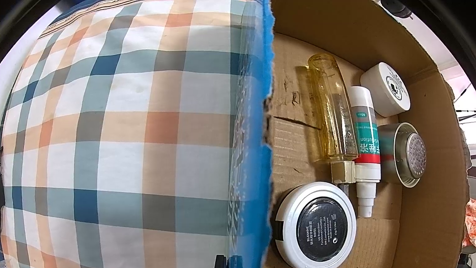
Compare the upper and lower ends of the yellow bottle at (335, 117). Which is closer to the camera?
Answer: Lower
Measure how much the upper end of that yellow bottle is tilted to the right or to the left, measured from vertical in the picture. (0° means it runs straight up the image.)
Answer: Left by 12°
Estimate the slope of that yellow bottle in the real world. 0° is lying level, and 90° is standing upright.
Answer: 3°
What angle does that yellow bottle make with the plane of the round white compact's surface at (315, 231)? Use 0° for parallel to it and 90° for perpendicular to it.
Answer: 3°
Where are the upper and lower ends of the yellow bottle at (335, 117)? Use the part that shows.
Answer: (317, 54) and (344, 184)
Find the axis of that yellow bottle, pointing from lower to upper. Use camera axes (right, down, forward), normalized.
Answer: x=-0.05, y=-0.94, z=0.34
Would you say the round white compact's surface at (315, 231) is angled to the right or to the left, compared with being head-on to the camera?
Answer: Right
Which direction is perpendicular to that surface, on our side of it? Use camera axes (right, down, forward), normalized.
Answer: x=0.16, y=-0.39, z=-0.91
